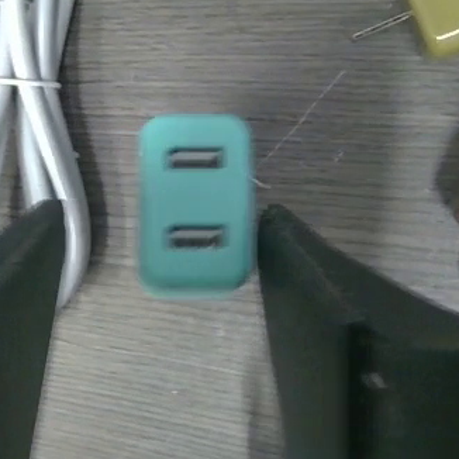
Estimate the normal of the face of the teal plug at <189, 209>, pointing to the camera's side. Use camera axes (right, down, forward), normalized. x=0.05, y=0.10, z=-0.99
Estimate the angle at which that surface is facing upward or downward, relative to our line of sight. Downward by 4°.
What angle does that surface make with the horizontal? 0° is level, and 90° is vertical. 18°.
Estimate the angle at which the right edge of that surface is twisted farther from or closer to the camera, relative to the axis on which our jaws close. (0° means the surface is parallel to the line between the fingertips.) Closer to the camera by 3°.
